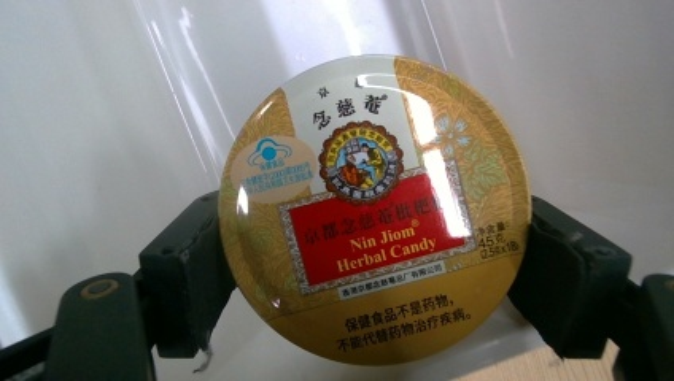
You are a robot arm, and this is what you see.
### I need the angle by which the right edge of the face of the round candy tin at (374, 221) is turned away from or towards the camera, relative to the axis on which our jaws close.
0°

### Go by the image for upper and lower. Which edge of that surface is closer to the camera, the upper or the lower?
Upper

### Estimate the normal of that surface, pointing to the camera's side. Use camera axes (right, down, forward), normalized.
(0.00, 0.08, -1.00)

